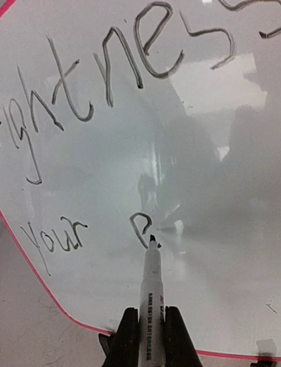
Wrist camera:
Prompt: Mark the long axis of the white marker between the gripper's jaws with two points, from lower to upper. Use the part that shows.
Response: (151, 366) and (153, 235)

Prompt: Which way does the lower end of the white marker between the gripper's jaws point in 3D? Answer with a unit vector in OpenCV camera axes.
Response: [-0.06, 0.25, -0.97]

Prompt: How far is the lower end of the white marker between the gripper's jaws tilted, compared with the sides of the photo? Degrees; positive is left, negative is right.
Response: 1

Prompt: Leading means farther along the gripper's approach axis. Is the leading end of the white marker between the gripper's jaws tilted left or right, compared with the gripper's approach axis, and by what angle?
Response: 1° right.

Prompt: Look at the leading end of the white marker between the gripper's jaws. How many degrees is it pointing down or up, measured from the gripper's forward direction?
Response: 12° down.

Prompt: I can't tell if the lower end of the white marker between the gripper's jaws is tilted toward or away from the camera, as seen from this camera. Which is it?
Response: Toward.

